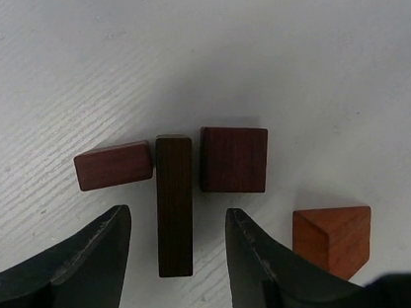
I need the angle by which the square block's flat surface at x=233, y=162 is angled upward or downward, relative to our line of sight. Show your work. Normal (right, down, forward): (0.15, 0.07, -0.99)
Result: down by 6 degrees
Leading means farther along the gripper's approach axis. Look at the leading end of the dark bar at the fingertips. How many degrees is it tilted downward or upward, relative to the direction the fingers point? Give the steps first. Ends: upper x=173, y=136; lower x=174, y=277
Axis, lower to upper (right, down, forward): (0.00, -1.00, -0.08)
Fingers: (-0.02, -0.74, 0.67)
Result: up by 47 degrees
